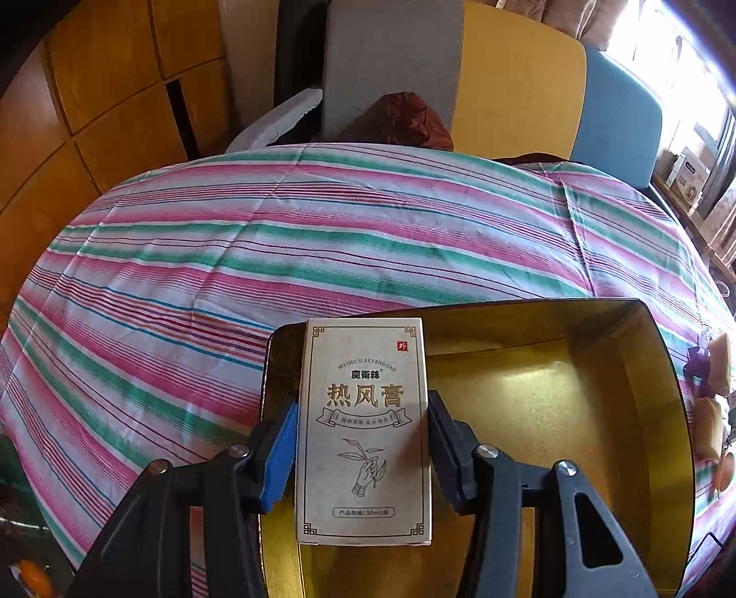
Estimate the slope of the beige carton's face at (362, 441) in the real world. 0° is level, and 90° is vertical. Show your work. Normal (right, down, forward): [-0.06, -0.55, -0.83]
Up: [0.00, -0.56, -0.83]
Result: 4°.
